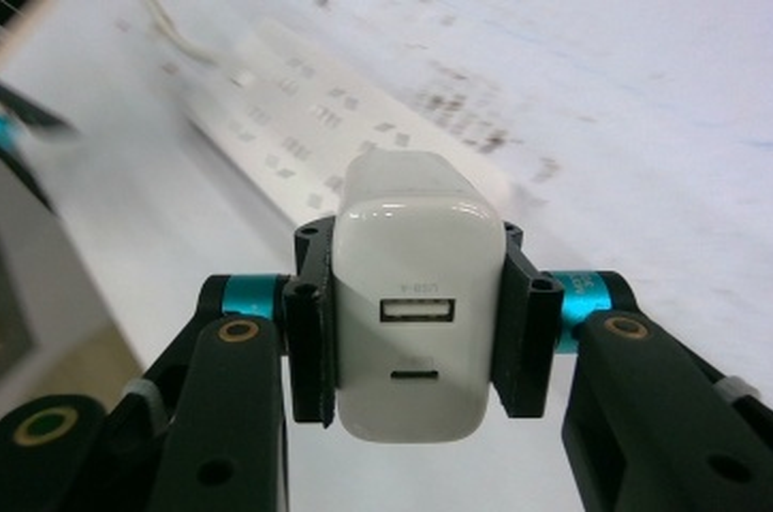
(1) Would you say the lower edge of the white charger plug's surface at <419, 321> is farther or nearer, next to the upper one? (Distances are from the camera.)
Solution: Farther.
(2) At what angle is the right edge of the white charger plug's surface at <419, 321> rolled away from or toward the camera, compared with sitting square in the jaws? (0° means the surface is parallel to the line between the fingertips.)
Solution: 0°.
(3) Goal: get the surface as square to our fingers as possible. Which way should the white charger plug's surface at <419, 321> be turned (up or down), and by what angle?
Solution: 0°.
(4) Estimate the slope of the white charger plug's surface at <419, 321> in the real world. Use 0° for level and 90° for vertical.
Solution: 43°.
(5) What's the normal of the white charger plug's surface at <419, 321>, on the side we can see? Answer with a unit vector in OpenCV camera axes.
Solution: x=0.07, y=0.30, z=-0.95
